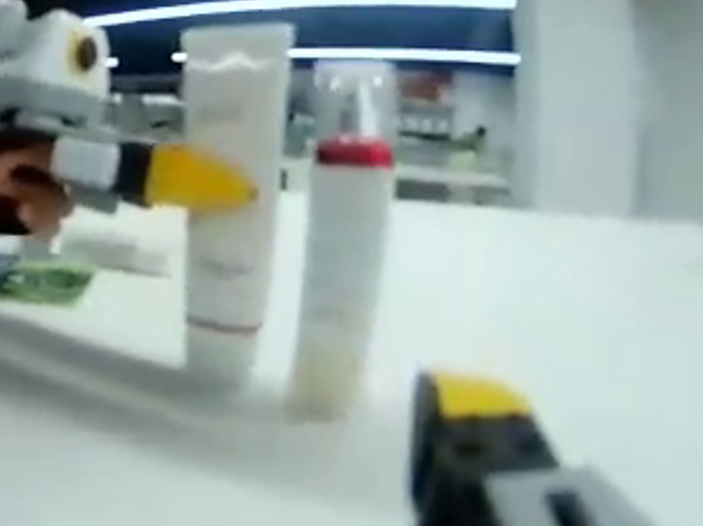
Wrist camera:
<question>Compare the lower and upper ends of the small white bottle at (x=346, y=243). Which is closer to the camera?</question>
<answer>the upper end</answer>
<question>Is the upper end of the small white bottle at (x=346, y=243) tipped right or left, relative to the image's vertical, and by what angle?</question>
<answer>7 degrees right</answer>
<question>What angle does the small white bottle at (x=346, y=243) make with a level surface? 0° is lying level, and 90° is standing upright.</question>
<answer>87 degrees</answer>
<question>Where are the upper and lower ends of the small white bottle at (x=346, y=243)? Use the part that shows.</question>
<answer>(x=358, y=65) and (x=316, y=419)</answer>
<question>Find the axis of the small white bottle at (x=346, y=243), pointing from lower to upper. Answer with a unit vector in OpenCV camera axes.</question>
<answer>x=0.12, y=-0.97, z=-0.19</answer>
